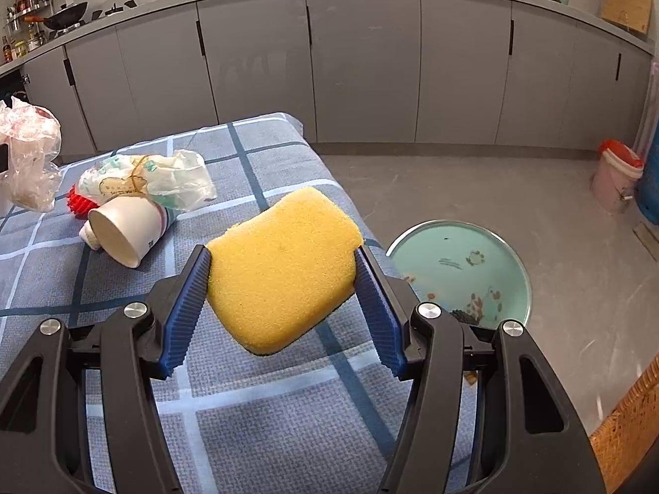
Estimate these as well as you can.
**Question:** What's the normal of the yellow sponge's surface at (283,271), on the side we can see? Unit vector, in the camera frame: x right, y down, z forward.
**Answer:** (0.09, -0.47, -0.88)

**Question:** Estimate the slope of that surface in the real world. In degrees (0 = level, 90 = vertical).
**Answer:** 17°

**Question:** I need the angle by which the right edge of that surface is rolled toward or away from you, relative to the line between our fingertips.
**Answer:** 3° toward

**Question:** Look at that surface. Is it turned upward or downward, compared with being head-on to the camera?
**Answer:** up

